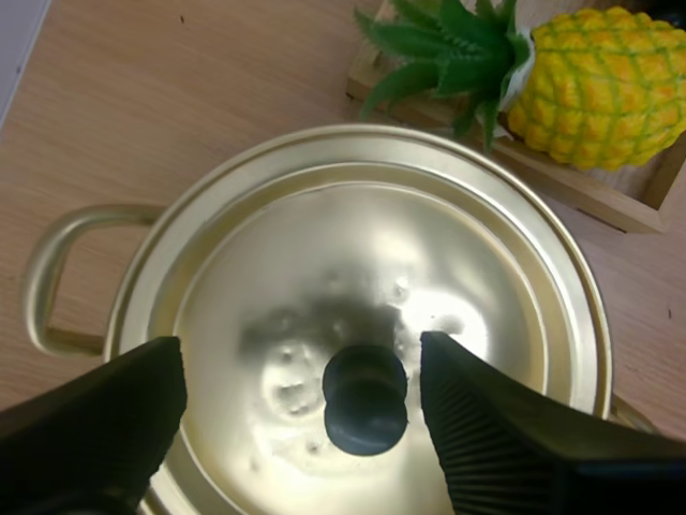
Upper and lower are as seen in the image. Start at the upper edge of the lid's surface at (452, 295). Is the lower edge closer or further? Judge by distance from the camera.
Further
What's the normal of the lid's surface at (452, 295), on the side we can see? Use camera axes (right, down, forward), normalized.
x=0.03, y=0.09, z=-1.00
